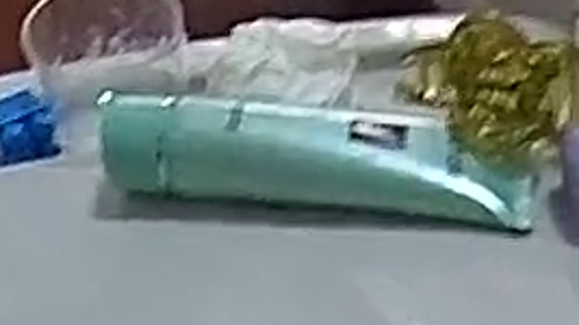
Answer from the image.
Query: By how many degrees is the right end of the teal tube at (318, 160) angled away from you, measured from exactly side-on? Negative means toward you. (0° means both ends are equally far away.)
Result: -7
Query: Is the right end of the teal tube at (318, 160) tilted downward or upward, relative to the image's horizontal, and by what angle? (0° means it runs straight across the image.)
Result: 7 degrees downward.
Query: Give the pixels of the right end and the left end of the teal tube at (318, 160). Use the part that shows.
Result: (536, 195) and (97, 138)
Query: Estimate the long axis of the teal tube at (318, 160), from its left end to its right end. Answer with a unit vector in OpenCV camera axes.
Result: x=0.99, y=0.08, z=-0.13
